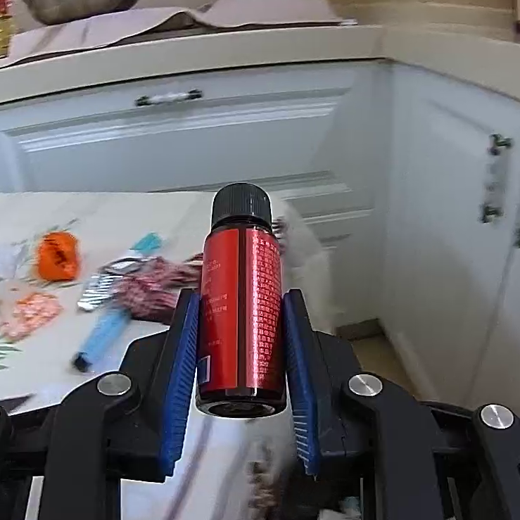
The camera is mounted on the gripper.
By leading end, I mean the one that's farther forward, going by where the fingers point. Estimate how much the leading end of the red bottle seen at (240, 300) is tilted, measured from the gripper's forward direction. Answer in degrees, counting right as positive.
1
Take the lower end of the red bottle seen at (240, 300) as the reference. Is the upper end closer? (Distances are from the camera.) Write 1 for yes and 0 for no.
0
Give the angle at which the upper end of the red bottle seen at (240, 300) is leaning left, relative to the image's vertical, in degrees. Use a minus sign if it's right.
-1
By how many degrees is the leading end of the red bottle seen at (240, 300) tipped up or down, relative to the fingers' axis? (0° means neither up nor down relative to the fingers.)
Up by 32°.
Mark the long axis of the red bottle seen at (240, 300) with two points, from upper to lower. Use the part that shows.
(243, 183) and (238, 417)
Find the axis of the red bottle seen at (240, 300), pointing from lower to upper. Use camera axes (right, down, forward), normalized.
[-0.01, -0.82, 0.57]
